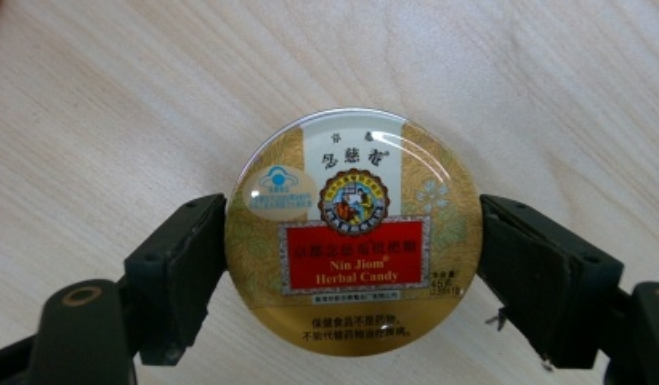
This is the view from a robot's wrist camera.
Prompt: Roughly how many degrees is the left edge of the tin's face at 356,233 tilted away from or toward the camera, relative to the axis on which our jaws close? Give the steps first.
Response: Normal (right, down, forward): [0.05, 0.20, -0.98]
Line between the fingertips: [1.00, 0.01, 0.04]
Result: Toward the camera by 1 deg.

